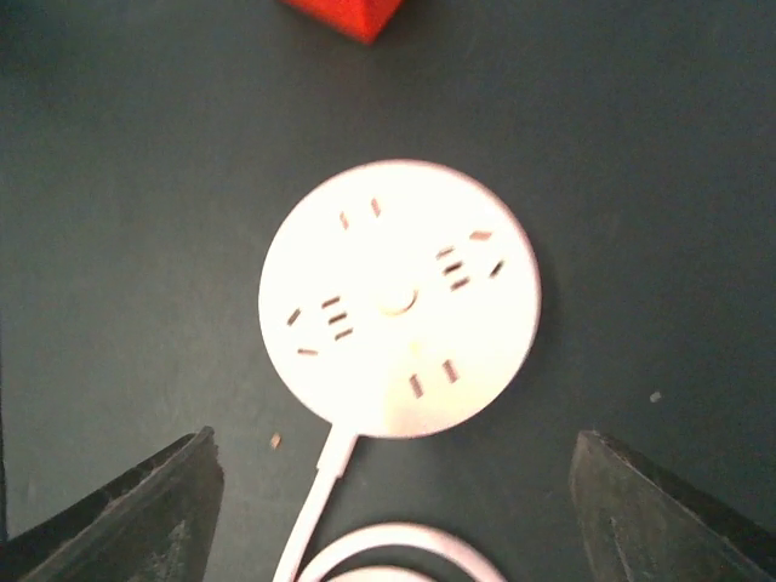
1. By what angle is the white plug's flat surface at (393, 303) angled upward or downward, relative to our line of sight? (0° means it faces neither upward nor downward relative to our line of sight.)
up by 10°
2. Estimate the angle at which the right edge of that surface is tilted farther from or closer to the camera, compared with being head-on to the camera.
closer by 2°
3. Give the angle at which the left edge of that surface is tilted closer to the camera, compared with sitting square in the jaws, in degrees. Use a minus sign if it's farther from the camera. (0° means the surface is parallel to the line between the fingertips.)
-2
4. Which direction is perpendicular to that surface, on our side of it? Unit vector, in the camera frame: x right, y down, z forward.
[-0.05, -0.19, -0.98]
